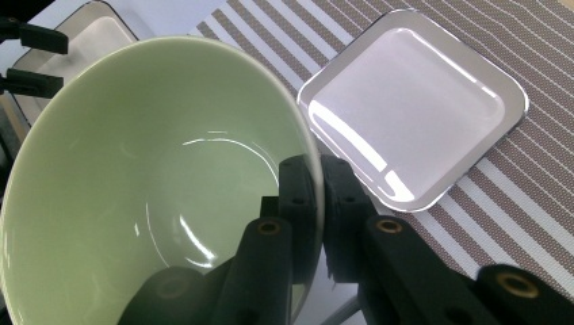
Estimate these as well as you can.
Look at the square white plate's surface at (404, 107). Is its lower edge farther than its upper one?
nope
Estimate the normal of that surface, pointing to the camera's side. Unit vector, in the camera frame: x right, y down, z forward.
[-0.18, -0.21, -0.96]
